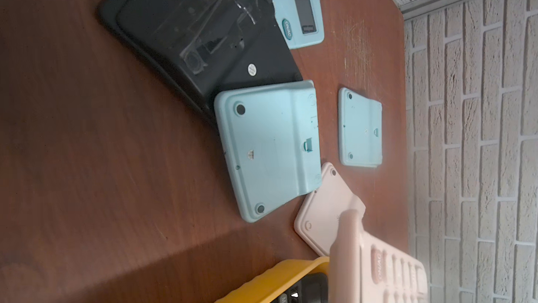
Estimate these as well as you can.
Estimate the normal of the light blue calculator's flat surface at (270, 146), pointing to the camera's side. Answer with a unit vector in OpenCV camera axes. [0.57, 0.12, -0.81]
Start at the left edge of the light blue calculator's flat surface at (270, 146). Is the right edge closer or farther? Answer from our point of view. farther
